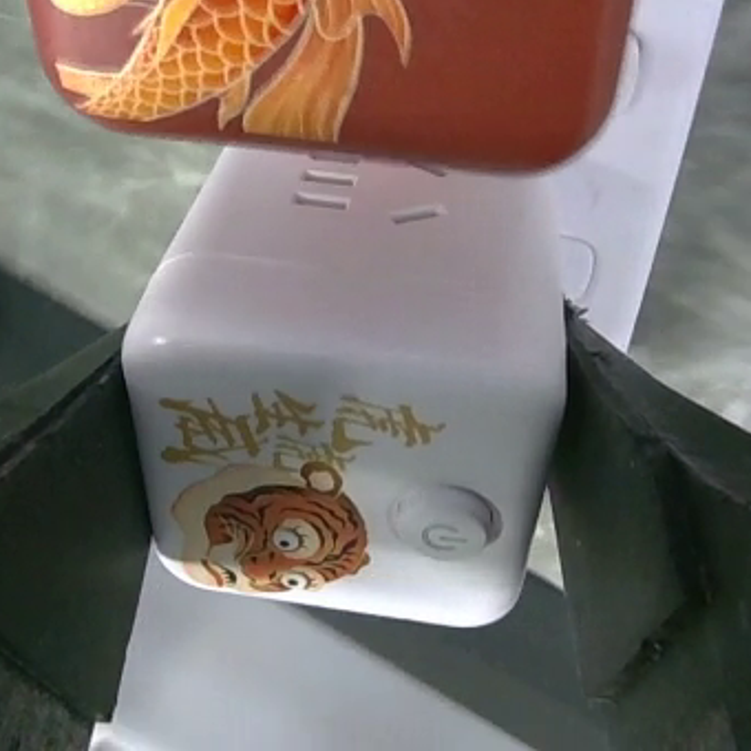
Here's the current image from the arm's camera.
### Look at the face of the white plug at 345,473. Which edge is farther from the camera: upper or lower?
lower

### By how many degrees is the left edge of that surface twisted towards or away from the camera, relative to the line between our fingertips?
6 deg away

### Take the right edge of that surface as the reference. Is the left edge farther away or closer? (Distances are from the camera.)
farther away

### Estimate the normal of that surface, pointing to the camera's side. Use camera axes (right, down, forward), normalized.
[-0.12, 0.64, -0.76]

